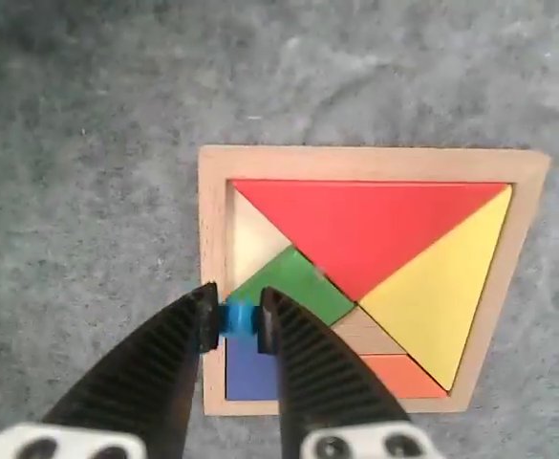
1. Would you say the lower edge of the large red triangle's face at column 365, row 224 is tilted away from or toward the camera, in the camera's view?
away
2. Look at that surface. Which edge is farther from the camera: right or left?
right
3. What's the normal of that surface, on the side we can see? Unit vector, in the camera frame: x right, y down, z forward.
(0.10, 0.39, -0.91)
